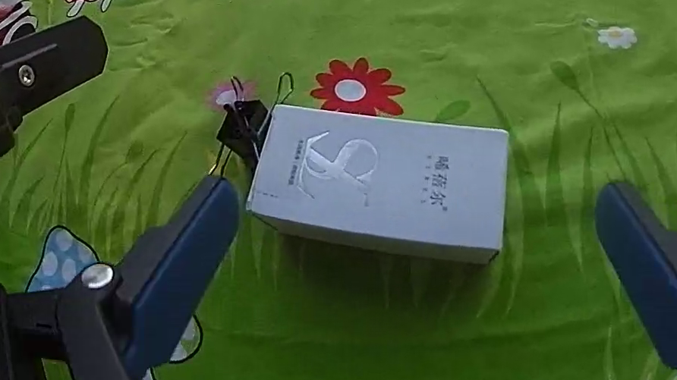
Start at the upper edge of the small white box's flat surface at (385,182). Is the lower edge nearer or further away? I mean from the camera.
nearer

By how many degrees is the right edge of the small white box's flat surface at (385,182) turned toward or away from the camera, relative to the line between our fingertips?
2 deg toward

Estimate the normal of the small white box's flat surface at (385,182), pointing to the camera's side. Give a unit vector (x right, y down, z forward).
[-0.18, -0.25, -0.95]

